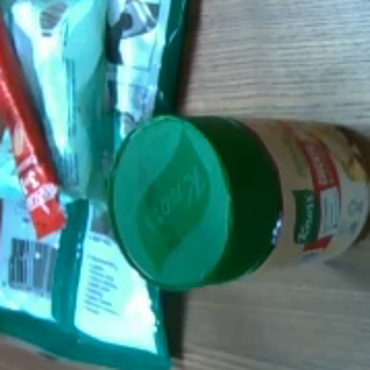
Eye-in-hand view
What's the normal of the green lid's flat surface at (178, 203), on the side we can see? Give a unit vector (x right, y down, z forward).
[-0.78, 0.05, -0.63]

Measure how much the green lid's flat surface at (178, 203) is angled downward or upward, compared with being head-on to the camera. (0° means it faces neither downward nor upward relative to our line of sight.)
6 degrees downward

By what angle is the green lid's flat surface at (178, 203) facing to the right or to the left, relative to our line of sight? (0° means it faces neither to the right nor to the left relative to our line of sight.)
52 degrees to the left

